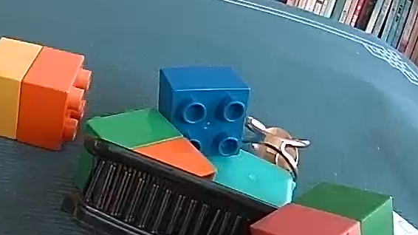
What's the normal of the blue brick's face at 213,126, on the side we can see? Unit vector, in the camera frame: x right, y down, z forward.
(0.39, 0.32, -0.86)
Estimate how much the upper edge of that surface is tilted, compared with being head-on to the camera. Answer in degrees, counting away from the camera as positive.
-22
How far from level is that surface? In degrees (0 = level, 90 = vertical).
73 degrees.
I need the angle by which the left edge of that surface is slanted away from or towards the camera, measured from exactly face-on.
25 degrees towards the camera.
